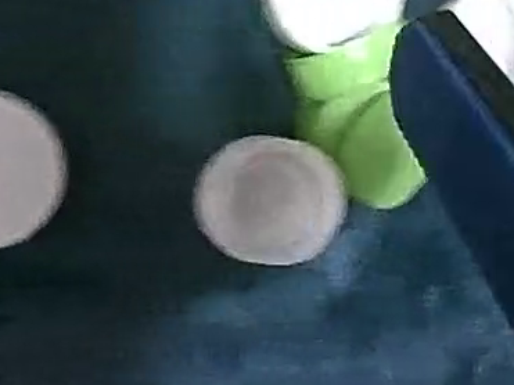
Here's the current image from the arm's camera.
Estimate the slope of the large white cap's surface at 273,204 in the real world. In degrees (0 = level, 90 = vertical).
5 deg
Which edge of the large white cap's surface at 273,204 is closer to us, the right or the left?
left
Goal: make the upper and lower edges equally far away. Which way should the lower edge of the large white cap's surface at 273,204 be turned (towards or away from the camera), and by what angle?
turn it 15 deg towards the camera
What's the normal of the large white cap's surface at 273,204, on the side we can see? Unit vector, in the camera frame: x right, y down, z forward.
[0.23, 0.25, -0.94]
